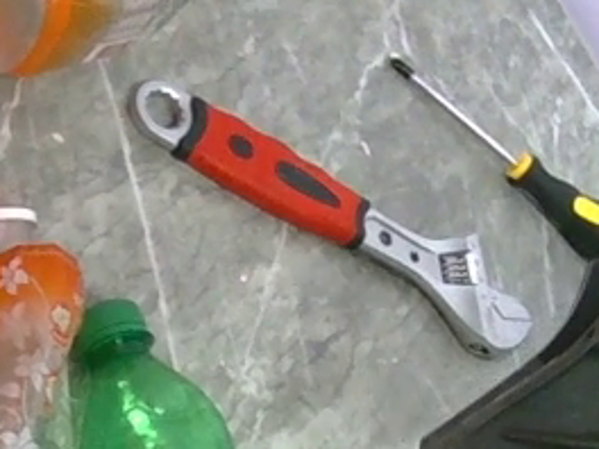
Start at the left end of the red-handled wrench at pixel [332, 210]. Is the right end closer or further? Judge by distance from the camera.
Further.
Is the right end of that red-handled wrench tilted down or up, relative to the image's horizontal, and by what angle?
Down by 31 degrees.
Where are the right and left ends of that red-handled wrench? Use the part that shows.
[531, 328] and [132, 92]
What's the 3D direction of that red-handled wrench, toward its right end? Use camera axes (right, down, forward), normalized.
x=0.79, y=0.45, z=0.41
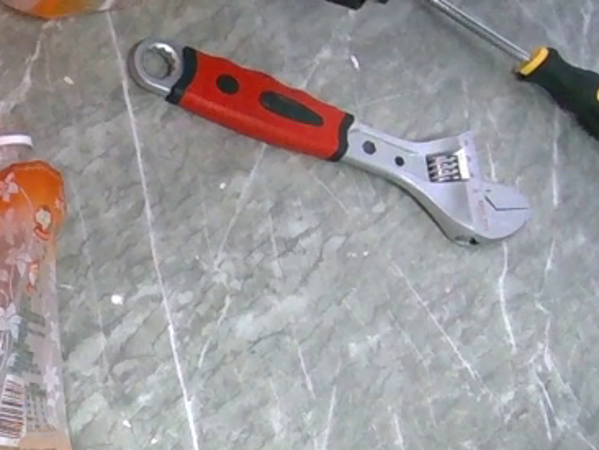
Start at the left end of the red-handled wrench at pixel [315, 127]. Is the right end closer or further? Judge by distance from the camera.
Further.
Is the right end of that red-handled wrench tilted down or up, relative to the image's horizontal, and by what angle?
Down by 21 degrees.
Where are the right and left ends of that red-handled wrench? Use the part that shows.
[533, 212] and [129, 55]
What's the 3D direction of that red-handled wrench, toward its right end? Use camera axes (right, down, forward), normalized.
x=0.81, y=0.37, z=0.46
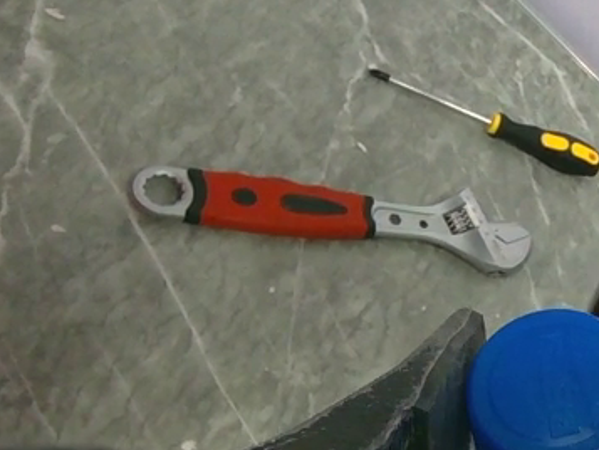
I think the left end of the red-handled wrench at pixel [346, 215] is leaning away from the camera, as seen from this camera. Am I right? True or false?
False.
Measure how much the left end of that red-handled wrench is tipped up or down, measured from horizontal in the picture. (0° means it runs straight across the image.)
Up by 7 degrees.
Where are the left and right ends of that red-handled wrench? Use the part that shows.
[130, 188] and [531, 237]
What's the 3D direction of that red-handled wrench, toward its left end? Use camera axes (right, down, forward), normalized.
x=-0.95, y=-0.11, z=-0.29
